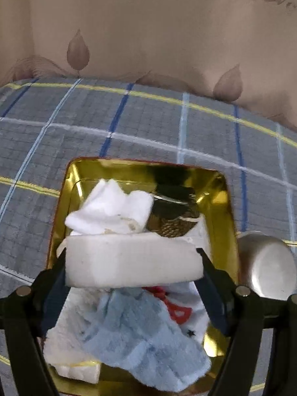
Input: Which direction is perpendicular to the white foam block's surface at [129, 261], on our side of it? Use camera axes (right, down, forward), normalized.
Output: (0.11, -0.40, -0.91)
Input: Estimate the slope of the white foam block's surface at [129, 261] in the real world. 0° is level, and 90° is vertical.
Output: 4°
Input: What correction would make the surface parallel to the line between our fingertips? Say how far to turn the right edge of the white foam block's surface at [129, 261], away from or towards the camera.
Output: turn it 1° towards the camera
